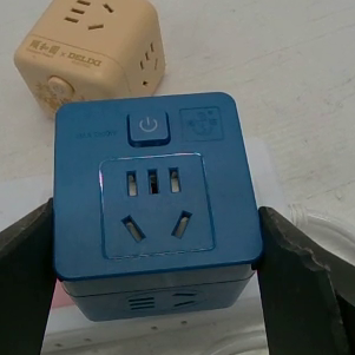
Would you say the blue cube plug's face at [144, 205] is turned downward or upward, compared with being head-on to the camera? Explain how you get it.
Normal (right, down, forward): x=0.04, y=-0.44, z=-0.90
Result: Up.
